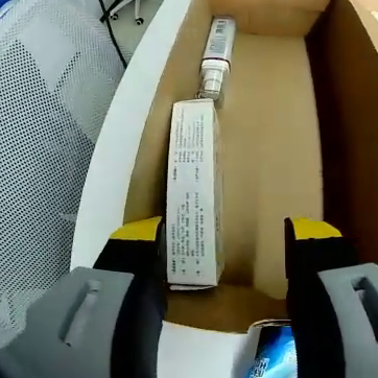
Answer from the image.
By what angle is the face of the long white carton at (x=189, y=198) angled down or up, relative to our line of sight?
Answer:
Up by 9°.
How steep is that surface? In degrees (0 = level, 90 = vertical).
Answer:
1°.
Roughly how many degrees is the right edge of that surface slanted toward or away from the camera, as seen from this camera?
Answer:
Toward by 12°.
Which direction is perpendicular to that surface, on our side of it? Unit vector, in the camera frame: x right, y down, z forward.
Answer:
(-0.20, -0.20, -0.96)
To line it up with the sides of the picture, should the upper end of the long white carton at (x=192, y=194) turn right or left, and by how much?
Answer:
Turn it right by 1°.
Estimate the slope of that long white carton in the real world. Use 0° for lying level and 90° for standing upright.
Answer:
1°.
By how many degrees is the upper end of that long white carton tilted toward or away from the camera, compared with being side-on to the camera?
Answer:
Away by 12°.
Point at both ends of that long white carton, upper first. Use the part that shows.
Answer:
(x=193, y=98) and (x=196, y=289)
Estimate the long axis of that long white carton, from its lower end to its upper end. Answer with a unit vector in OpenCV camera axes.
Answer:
(0.00, -0.98, 0.20)
